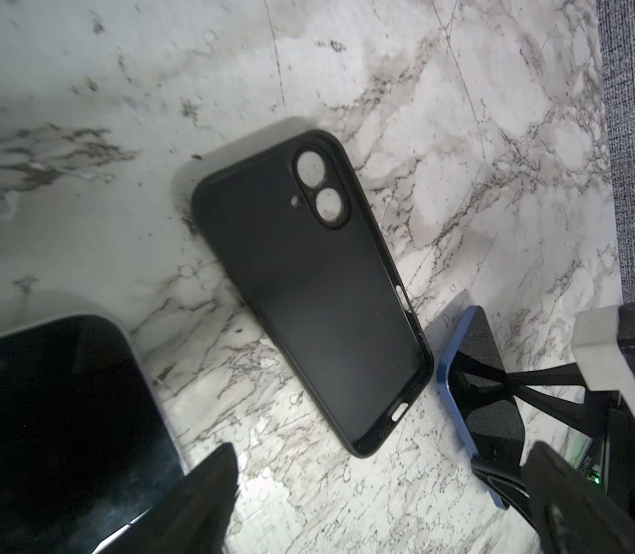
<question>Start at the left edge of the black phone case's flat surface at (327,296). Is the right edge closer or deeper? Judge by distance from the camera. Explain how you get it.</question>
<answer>Normal (right, down, forward): [0.46, 0.01, -0.89]
Result: Deeper.</answer>
